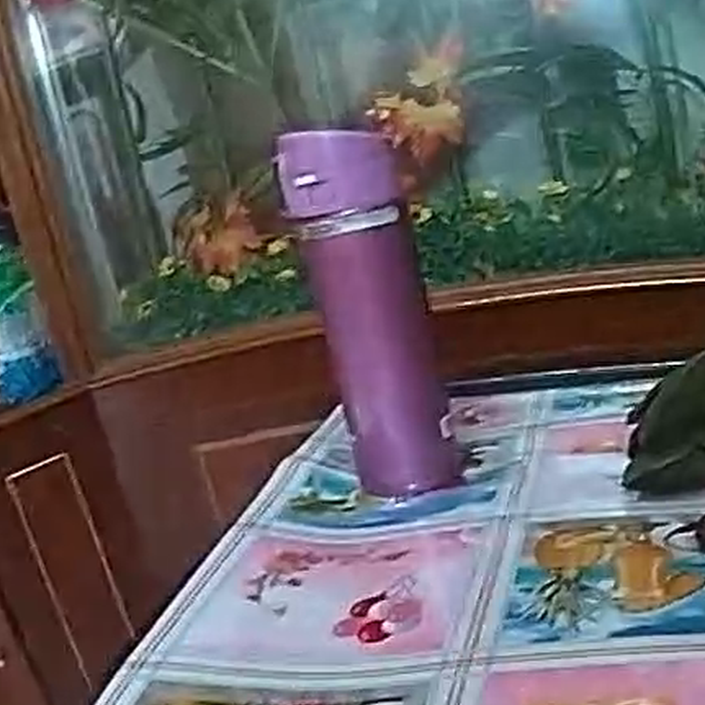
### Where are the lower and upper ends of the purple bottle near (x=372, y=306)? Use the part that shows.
(x=417, y=492) and (x=327, y=123)

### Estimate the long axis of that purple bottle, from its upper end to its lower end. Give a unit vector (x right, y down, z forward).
x=0.24, y=0.95, z=0.19

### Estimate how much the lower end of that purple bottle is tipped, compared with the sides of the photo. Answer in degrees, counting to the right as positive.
14

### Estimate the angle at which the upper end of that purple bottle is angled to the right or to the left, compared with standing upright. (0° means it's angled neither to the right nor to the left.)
to the left by 4 deg

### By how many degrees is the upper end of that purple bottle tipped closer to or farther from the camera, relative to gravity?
0 deg

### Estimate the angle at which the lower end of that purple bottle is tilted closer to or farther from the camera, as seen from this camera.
farther from the camera by 9 deg

